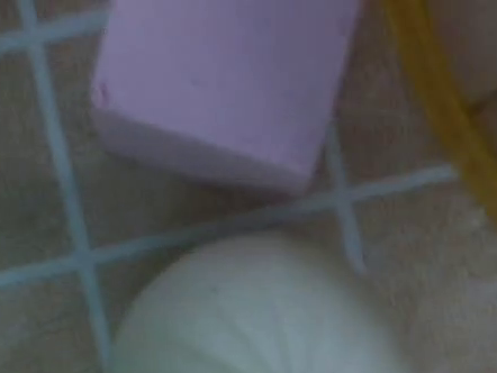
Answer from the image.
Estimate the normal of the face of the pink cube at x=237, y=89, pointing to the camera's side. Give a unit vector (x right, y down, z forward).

x=0.10, y=-0.14, z=-0.99

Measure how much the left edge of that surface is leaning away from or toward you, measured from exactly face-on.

5° toward

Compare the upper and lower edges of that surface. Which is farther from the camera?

upper

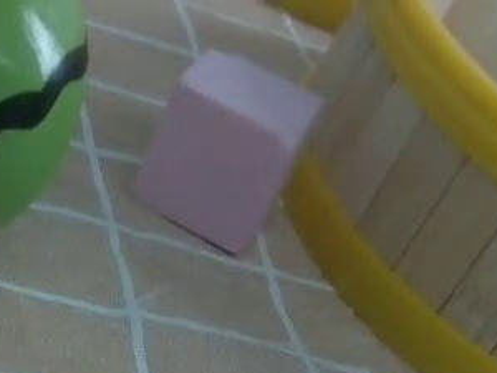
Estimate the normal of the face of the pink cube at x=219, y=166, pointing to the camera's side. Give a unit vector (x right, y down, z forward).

x=-0.21, y=0.34, z=-0.92

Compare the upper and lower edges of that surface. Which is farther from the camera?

lower

